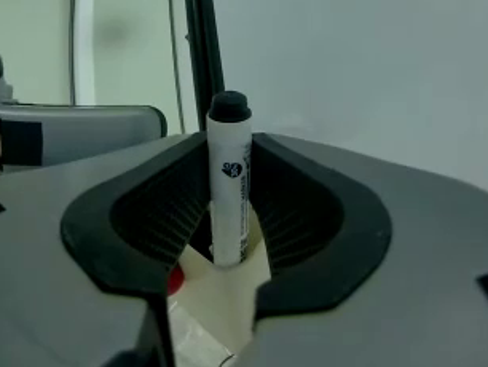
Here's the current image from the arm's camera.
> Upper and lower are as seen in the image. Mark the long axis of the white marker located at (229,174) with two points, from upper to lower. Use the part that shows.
(229,91) and (229,265)
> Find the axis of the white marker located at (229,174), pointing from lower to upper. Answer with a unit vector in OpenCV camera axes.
[0.02, -0.79, -0.62]
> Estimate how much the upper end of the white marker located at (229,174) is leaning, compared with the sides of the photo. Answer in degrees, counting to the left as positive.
0
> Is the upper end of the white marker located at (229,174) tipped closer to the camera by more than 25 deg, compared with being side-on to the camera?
yes
